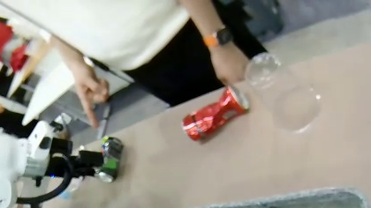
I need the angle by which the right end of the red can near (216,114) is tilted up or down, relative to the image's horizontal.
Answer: up by 34 degrees
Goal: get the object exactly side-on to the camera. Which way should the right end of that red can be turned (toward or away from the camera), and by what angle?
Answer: turn it away from the camera by 18 degrees
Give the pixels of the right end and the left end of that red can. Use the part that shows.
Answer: (244,95) and (187,134)
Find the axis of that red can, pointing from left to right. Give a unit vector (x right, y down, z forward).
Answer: x=0.74, y=-0.56, z=-0.36
